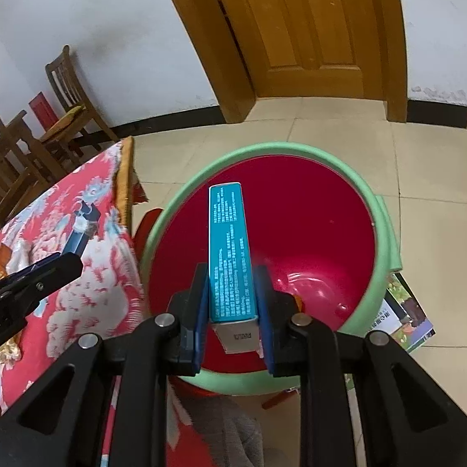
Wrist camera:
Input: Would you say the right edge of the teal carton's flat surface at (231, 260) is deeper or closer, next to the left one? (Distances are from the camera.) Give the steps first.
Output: Normal (right, down, forward): x=-0.18, y=-0.66, z=-0.73
Result: Closer
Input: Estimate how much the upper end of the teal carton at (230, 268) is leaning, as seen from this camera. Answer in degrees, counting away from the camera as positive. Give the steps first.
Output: Ends: upper (223, 183); lower (237, 353)
Axis, lower to upper (right, down, forward): x=-0.07, y=-0.75, z=0.66
Result: 38
